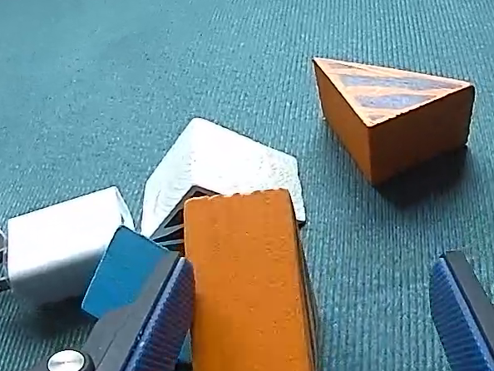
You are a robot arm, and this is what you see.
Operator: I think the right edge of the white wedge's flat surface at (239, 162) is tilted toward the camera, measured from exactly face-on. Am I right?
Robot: No
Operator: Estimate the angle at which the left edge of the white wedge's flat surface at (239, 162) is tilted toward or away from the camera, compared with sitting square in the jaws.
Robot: Toward by 37°
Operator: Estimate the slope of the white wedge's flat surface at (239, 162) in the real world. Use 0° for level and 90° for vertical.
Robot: 44°
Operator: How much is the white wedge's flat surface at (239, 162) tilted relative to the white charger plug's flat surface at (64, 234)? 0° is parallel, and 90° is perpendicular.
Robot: 41°
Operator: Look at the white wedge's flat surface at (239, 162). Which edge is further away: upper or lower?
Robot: Upper
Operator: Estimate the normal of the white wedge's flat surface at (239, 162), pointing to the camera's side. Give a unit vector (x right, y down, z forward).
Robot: (0.53, -0.54, -0.66)
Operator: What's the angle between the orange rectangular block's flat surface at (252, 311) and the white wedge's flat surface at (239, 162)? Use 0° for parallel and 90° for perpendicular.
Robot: 48°
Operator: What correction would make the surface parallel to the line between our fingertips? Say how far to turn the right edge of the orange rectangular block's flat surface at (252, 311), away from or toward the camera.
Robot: Turn it away from the camera by 6°
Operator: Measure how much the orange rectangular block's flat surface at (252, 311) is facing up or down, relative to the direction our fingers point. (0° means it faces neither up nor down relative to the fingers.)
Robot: Up by 42°
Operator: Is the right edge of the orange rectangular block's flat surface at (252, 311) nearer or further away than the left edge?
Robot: Nearer
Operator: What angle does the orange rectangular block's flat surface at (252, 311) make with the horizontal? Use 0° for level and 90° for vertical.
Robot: 17°
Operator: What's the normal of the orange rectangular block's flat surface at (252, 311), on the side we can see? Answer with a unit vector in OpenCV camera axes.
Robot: (-0.23, -0.35, -0.91)
